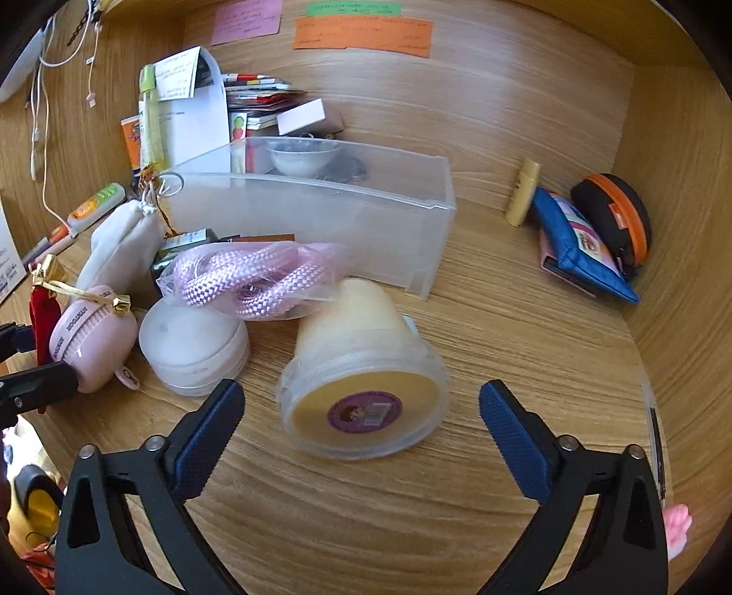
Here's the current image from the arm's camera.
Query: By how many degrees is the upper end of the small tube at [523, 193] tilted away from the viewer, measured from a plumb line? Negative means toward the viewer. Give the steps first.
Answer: Ends: upper [533, 159]; lower [512, 226]
Axis, lower to upper (right, down, forward): [0.09, -0.76, -0.65]
Up: [0.12, -0.75, -0.66]
Result: 0
